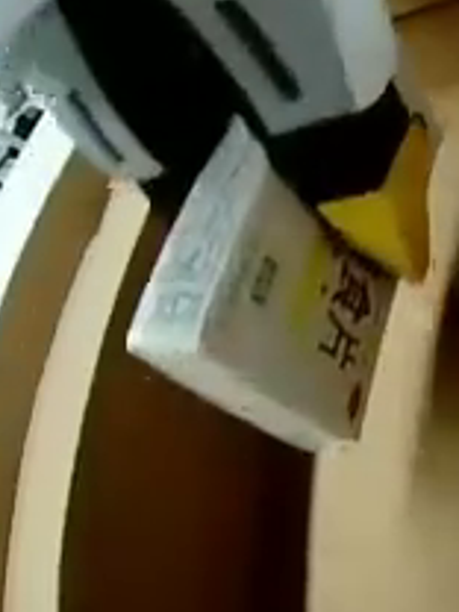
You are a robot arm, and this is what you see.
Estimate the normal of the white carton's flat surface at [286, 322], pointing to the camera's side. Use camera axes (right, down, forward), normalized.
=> (0.65, -0.05, -0.76)
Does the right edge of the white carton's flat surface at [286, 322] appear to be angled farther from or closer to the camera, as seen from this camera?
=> Farther.
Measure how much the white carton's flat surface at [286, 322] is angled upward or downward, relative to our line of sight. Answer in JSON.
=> {"direction": "up", "degrees": 2}
